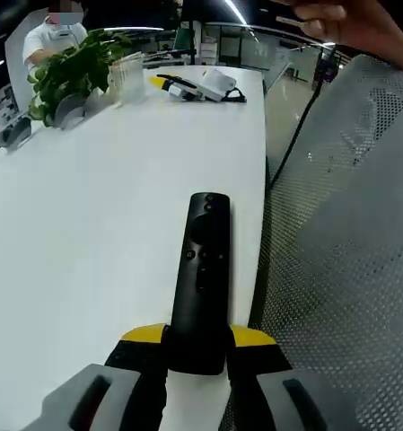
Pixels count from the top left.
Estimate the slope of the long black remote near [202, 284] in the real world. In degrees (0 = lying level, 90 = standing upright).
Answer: 2°
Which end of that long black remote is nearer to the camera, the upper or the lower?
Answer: The lower end
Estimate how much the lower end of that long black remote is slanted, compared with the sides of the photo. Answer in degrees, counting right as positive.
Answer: -8
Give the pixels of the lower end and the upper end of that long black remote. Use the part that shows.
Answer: [189, 373] and [213, 193]
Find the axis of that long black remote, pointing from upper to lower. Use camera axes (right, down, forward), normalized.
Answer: x=-0.12, y=0.80, z=-0.58
